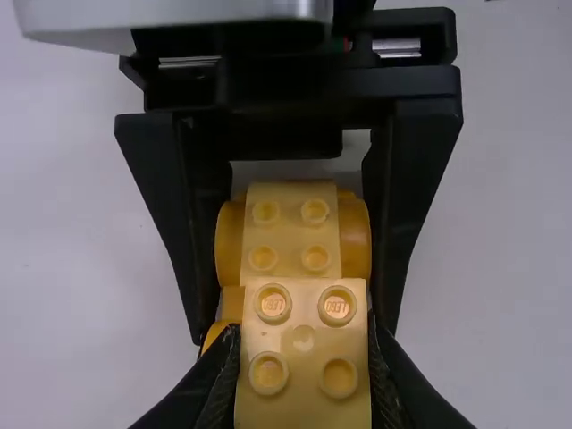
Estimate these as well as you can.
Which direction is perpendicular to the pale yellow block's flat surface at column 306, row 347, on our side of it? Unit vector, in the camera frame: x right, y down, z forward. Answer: x=-0.11, y=-0.39, z=-0.91
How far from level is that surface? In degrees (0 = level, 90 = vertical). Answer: 7 deg
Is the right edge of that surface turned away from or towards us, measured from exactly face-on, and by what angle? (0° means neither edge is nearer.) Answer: 3 deg towards
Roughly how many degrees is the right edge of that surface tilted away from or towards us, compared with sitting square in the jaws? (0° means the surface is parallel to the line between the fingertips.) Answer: 5 deg towards
